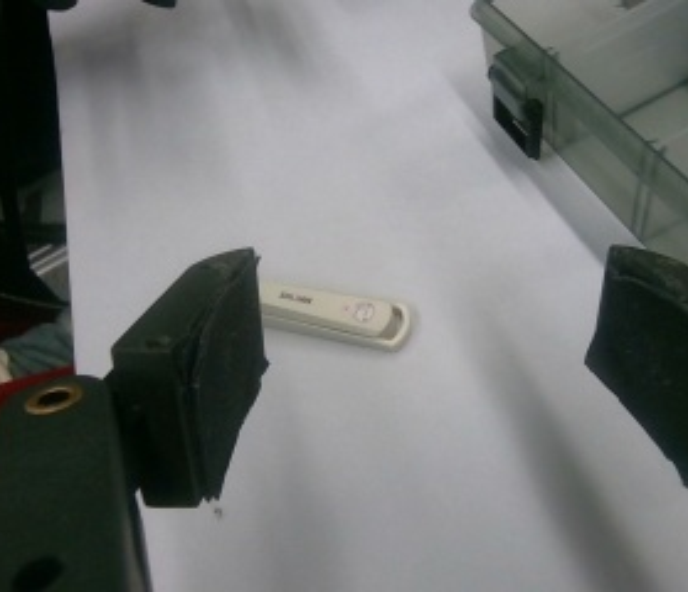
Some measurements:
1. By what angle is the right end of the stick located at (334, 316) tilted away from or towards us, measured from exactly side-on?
21° towards
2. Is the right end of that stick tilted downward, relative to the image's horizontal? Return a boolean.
true
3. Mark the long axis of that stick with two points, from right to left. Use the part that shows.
(410, 330) and (255, 301)
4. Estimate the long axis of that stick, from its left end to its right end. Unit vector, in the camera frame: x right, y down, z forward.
[0.93, 0.16, -0.34]
